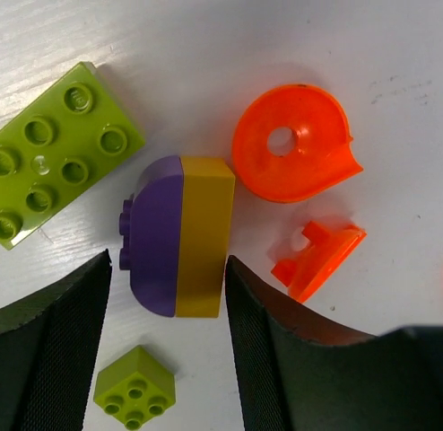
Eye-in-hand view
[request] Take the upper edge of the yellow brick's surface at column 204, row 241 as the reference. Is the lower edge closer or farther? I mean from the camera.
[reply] Farther.
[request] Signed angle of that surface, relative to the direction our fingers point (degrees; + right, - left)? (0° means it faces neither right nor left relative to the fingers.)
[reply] 5
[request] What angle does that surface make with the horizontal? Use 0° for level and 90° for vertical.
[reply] 2 degrees.
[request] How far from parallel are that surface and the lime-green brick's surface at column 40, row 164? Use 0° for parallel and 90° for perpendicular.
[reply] 4 degrees.
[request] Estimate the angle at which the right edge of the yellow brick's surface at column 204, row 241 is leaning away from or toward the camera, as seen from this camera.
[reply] Away from the camera by 8 degrees.
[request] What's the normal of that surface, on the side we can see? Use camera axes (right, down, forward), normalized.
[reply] [0.18, 0.35, -0.92]
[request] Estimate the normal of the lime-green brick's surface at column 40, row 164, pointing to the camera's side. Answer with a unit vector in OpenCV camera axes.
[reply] [0.22, 0.40, -0.89]
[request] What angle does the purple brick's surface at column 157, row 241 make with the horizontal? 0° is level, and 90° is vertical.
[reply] 2 degrees.
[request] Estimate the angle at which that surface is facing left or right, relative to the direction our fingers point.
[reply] Right by 4 degrees.
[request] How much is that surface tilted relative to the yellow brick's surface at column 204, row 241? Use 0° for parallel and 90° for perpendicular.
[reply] 1 degree.
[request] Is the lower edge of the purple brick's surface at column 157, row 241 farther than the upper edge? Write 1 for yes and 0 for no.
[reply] 1
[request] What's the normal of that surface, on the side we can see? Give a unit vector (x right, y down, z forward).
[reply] [0.16, 0.34, -0.93]
